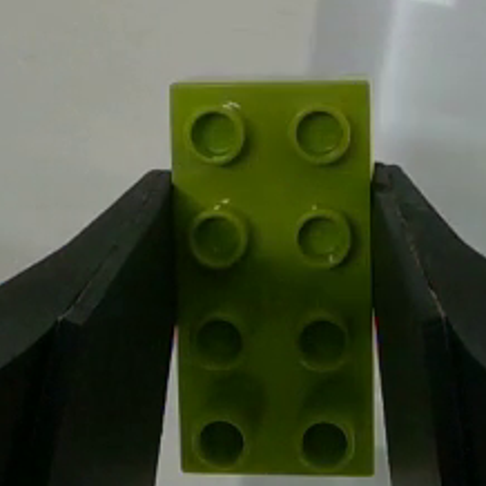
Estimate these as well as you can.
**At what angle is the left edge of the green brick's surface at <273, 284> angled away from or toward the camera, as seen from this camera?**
5° away from the camera

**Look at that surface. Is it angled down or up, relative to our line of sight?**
Down

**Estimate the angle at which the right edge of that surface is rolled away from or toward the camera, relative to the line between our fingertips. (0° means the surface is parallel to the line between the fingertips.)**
2° toward the camera

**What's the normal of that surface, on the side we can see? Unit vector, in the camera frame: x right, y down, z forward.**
[-0.12, 0.14, -0.98]

